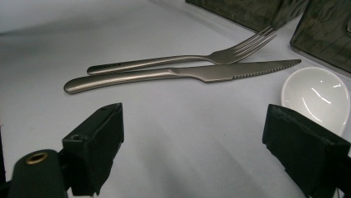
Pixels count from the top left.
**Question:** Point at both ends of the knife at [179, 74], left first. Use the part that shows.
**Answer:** [63, 82] and [300, 66]

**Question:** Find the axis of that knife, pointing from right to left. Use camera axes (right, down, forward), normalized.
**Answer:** (-1.00, 0.06, 0.08)

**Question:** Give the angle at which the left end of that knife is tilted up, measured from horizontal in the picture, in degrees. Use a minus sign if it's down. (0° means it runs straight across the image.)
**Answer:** -4

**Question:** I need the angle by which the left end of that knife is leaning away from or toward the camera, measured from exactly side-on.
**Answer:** Away from the camera by 4 degrees

